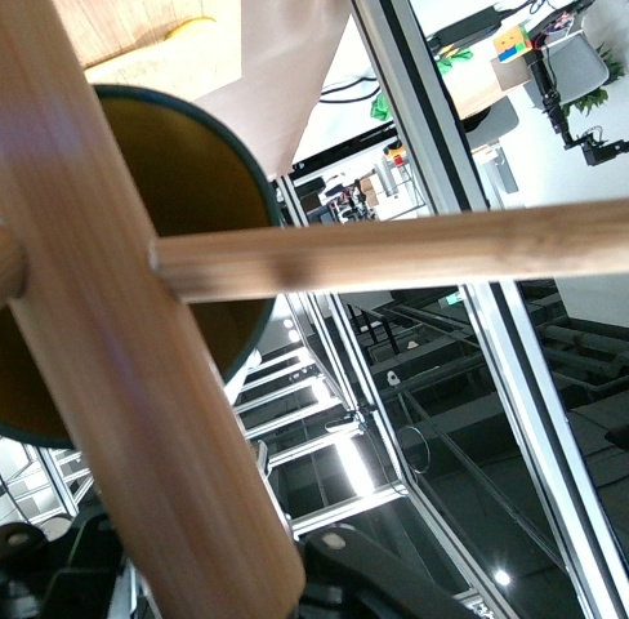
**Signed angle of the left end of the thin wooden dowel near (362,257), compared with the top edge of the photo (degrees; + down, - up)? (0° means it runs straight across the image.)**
5

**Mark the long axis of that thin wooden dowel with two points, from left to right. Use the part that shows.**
(153,274) and (628,236)

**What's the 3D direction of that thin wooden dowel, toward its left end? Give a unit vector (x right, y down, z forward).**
(-1.00, 0.07, -0.06)

